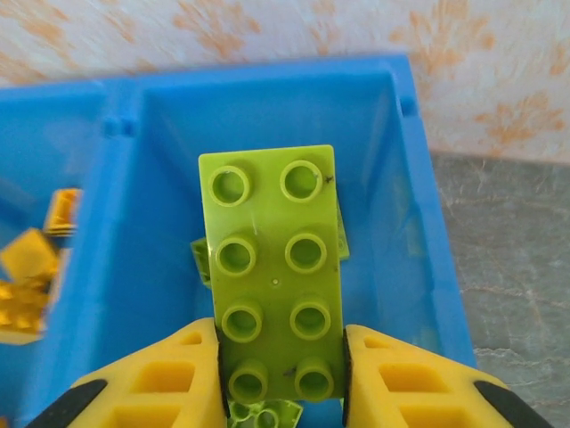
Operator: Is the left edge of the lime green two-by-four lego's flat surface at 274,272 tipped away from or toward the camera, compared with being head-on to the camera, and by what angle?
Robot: away from the camera by 4°
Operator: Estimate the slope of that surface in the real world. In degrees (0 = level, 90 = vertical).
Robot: 30°
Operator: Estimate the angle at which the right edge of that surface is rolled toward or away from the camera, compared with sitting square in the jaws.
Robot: toward the camera by 2°
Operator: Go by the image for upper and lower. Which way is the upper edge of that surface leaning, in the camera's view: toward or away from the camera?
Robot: toward the camera
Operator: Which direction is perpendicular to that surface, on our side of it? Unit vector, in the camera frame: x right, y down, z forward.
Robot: [-0.04, 0.09, -0.99]
